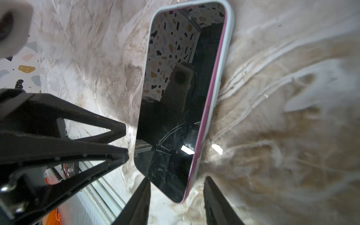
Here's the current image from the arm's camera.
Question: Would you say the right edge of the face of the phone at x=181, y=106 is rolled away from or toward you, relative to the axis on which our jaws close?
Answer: toward me

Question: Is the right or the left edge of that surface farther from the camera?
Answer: the left edge

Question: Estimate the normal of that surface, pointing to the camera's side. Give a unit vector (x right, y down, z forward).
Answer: (-0.52, 0.03, -0.85)

